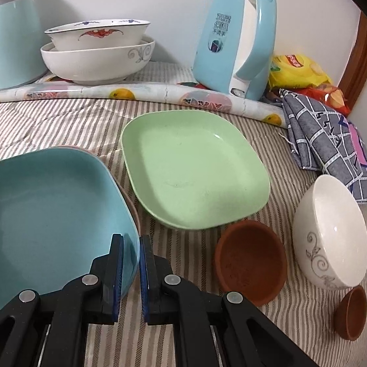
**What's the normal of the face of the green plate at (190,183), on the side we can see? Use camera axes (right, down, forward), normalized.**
[0.23, -0.58, -0.78]

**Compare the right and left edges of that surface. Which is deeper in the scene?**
right

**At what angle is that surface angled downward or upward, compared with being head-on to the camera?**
37 degrees up

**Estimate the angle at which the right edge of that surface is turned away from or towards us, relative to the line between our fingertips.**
1 degree away

